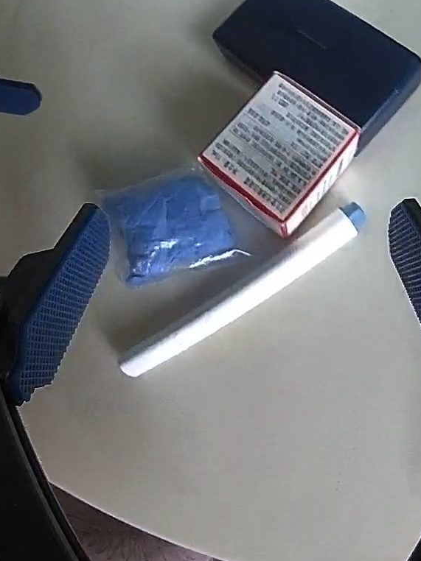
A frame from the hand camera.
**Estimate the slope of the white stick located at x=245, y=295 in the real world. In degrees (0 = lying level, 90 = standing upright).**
0 degrees

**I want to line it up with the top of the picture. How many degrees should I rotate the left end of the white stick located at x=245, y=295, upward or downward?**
turn it 33 degrees upward

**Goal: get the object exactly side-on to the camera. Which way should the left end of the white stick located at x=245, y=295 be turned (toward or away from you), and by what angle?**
turn it 12 degrees toward me

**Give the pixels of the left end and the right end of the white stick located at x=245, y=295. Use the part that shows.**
x=121, y=369 and x=363, y=211

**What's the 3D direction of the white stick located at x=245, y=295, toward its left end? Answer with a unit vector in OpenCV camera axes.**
(-0.81, 0.55, 0.22)

